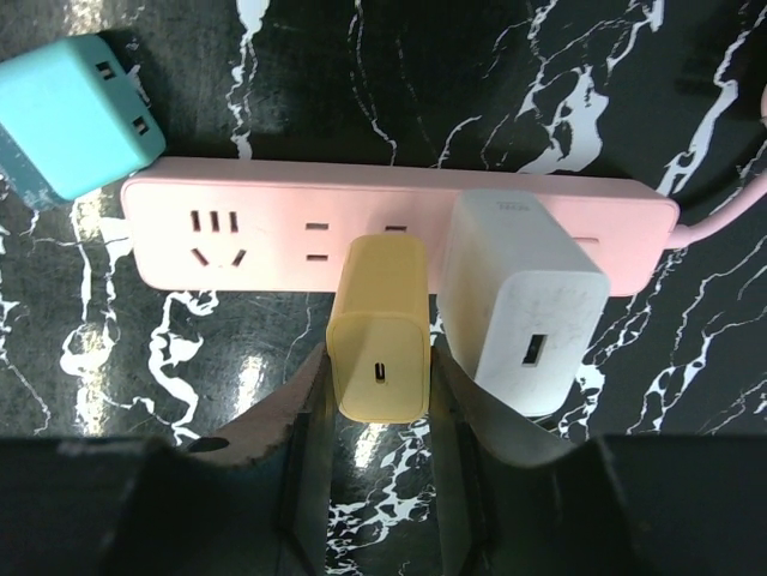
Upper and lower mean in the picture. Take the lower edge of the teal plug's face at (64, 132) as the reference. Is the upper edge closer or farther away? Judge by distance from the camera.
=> closer
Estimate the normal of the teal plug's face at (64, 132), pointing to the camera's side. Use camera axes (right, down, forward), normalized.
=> [0.13, 0.52, -0.84]
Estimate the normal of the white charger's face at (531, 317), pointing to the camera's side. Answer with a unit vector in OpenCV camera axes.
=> [0.10, 0.54, -0.83]
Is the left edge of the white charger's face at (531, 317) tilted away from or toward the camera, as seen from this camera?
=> toward
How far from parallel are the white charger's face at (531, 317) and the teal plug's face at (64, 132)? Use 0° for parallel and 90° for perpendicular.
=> 3°
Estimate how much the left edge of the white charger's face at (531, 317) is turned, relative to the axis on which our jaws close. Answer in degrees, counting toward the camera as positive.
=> 6
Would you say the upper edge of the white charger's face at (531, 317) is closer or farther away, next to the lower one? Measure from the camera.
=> closer
